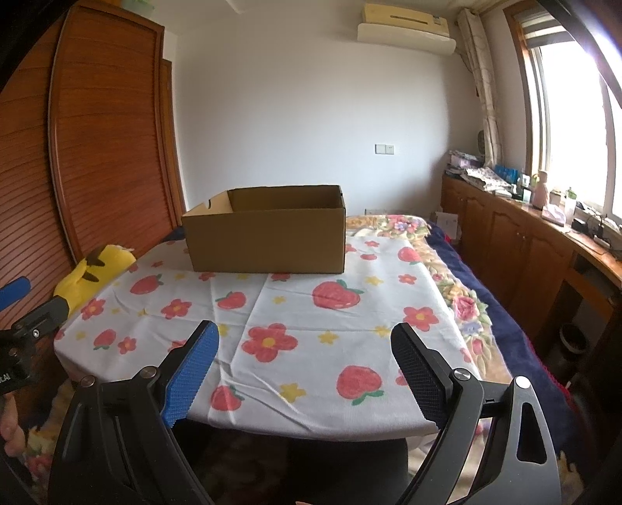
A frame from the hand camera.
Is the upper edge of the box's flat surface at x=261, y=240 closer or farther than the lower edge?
Closer
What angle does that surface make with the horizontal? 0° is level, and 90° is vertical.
87 deg
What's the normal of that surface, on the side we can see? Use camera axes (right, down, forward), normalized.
(-0.06, 0.47, -0.88)
